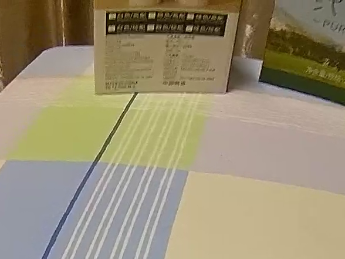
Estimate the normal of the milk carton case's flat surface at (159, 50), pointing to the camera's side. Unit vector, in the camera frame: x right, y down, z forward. [0.11, 0.49, -0.86]
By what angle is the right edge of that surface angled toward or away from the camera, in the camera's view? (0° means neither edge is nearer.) Away by 5 degrees.
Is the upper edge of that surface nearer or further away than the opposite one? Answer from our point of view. Nearer.
